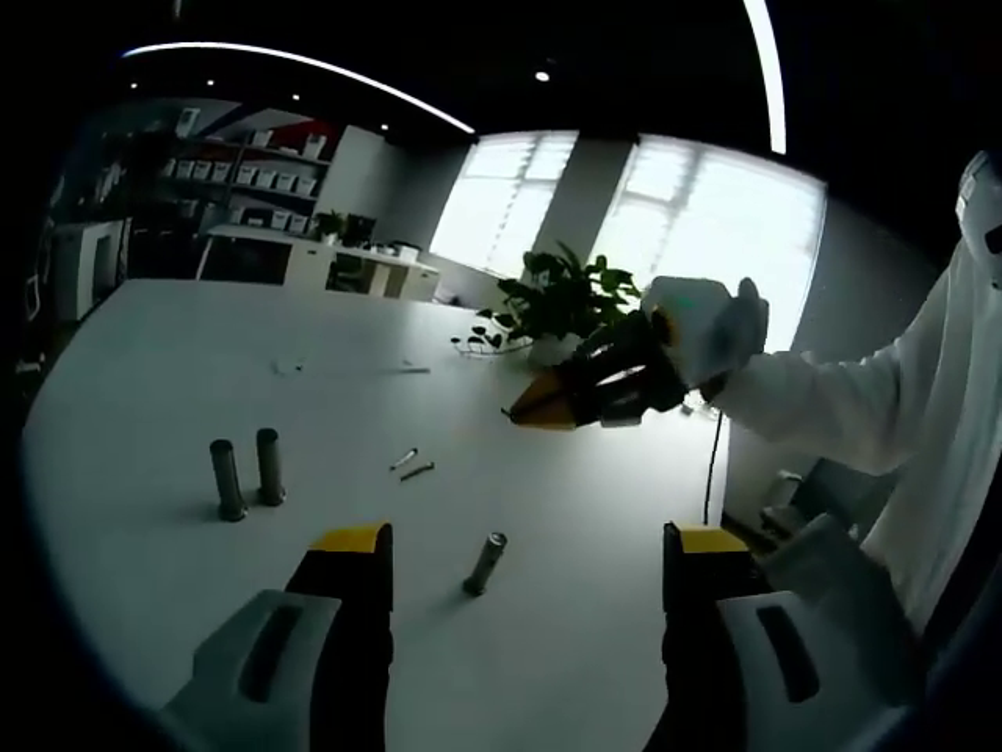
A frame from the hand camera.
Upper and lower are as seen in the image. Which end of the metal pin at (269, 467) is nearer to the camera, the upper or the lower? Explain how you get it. Ends: upper (266, 428); lower (273, 505)
Axis, lower to upper (right, down, forward): [0.31, -0.91, -0.28]
Result: upper
